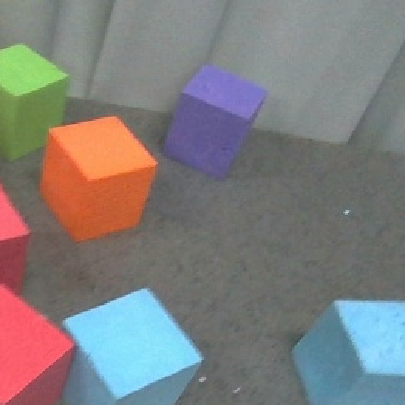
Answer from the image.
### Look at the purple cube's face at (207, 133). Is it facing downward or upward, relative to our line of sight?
down

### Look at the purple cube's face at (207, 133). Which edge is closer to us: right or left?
right

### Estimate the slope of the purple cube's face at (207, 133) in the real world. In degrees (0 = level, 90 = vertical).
89°

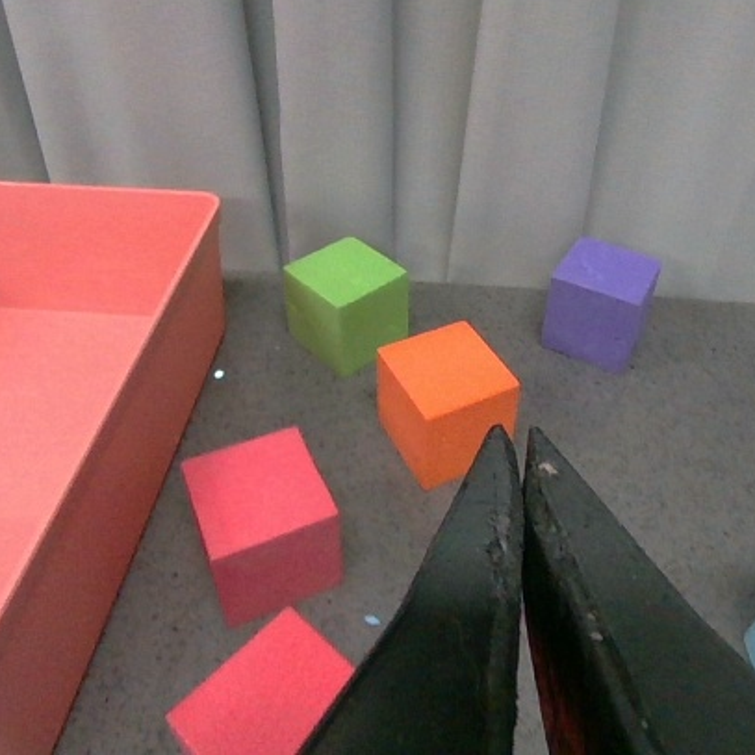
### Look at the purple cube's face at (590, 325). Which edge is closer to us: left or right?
right

